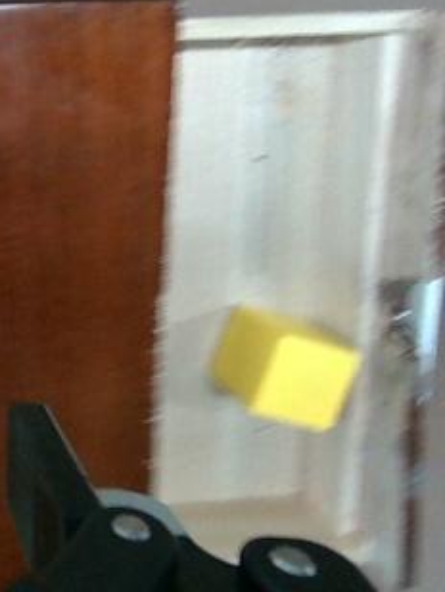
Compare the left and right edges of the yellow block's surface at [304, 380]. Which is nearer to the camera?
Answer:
left
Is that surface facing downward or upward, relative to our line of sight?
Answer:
down
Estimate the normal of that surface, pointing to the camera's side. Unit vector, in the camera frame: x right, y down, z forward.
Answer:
(0.43, 0.34, -0.84)
